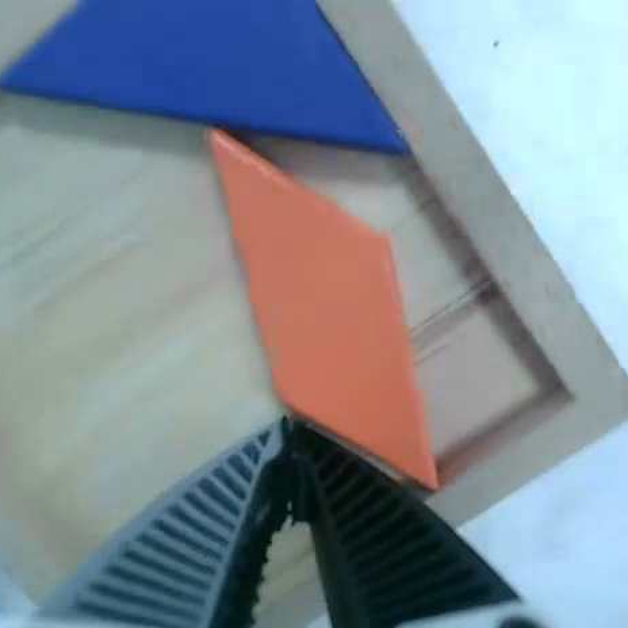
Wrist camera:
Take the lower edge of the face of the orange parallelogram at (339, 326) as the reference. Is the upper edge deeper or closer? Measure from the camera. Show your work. Normal (right, down, forward): x=-0.02, y=0.30, z=-0.95
Result: Closer.
